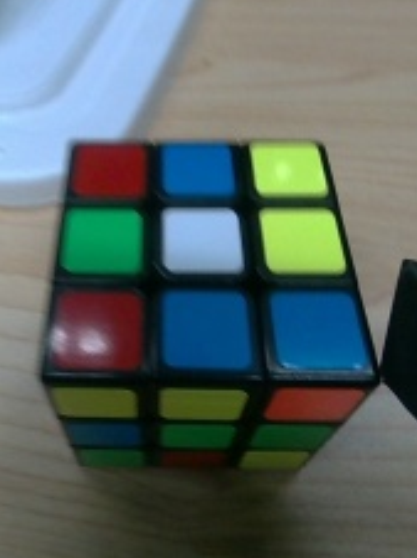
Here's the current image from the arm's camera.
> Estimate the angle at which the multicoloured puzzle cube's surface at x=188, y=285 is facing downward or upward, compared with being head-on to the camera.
31° up.
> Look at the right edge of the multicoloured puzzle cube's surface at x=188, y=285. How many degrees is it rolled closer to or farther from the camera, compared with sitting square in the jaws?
2° closer.
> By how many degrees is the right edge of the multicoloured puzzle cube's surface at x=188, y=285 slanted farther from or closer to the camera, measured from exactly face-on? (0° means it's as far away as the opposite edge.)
5° farther.
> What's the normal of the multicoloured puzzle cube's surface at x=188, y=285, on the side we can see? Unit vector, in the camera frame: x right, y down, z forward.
x=0.10, y=-0.52, z=-0.85
